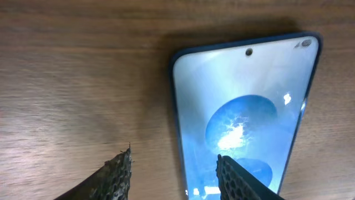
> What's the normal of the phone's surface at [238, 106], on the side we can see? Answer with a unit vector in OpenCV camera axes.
(0.13, 0.49, -0.87)
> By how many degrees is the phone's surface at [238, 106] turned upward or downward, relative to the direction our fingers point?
down by 3°
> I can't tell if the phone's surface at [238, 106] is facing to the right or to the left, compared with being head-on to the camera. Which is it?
right
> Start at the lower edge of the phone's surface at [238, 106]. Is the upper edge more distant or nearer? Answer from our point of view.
nearer
